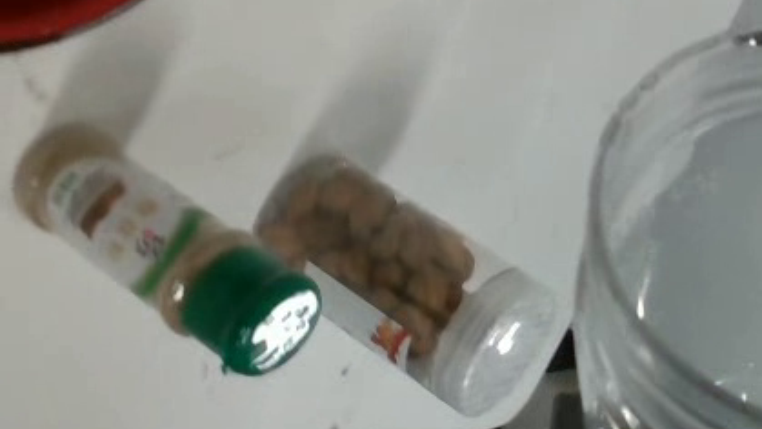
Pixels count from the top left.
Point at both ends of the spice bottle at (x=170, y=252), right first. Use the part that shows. (x=298, y=348) and (x=31, y=146)
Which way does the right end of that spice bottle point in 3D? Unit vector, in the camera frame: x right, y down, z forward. [0.72, 0.50, -0.48]
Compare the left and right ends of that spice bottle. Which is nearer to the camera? the right end
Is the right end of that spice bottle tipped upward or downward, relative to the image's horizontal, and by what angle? 37° downward
